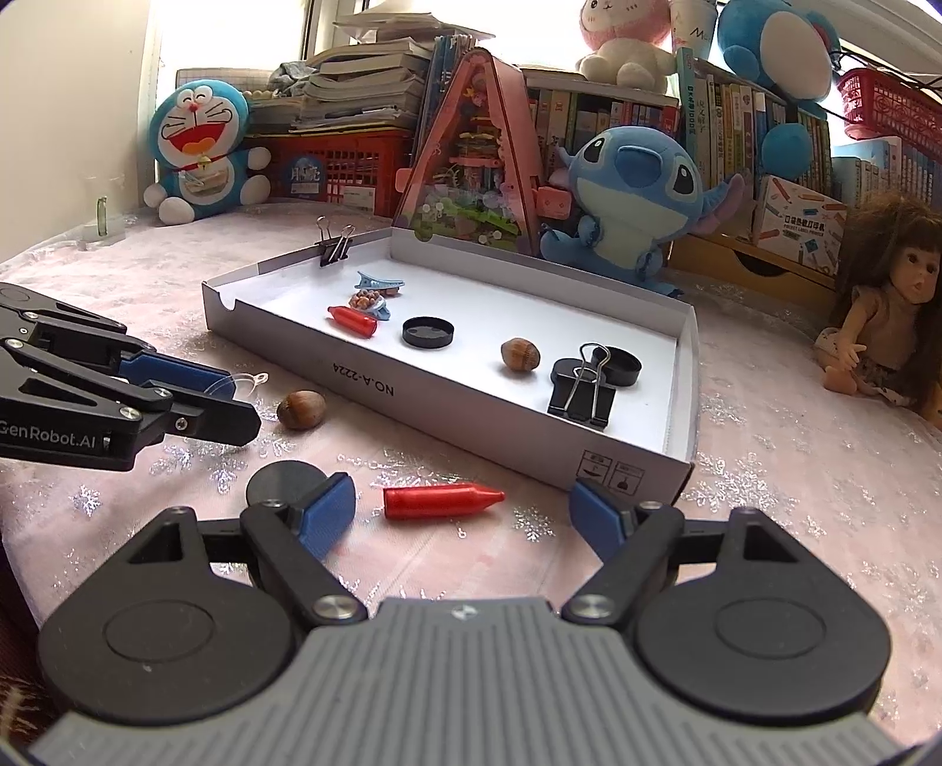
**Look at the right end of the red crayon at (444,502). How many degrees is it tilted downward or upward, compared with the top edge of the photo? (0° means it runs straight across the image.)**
5 degrees up

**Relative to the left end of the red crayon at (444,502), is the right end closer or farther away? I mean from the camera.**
Farther away

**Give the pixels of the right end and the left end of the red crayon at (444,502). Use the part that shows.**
(505,496) and (382,506)

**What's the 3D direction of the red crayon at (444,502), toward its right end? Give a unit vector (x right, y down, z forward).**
x=0.97, y=-0.03, z=0.25

